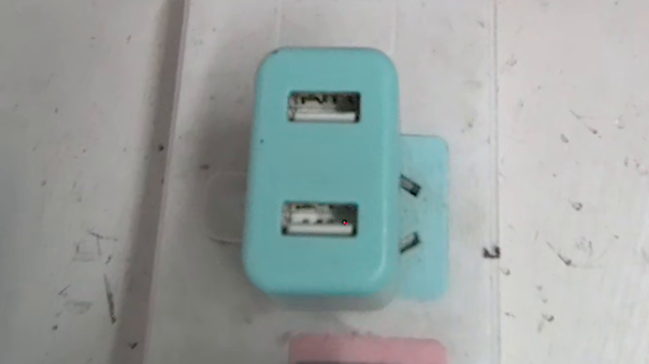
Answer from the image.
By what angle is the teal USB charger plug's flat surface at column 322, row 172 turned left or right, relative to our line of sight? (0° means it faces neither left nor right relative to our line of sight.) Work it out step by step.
Normal (right, down, forward): x=-0.07, y=-0.14, z=-0.99
Result: 4° left.

